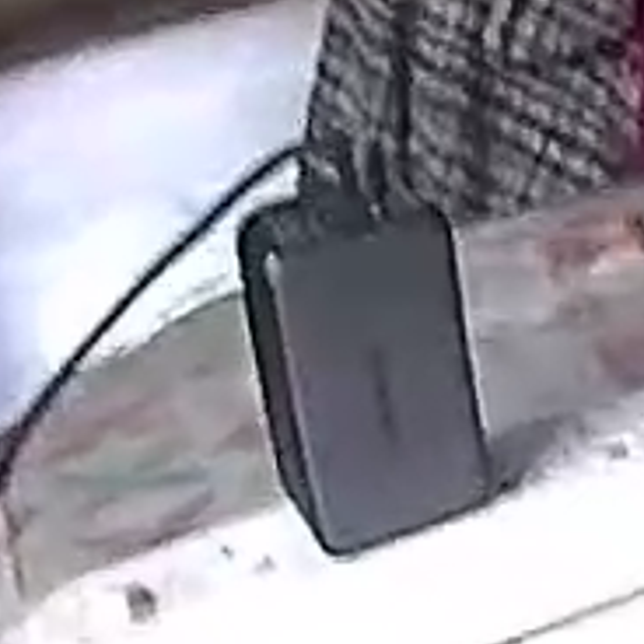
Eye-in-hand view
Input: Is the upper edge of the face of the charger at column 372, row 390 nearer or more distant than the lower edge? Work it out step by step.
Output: Normal (right, down, forward): (0.20, 0.25, -0.95)
Result: Nearer
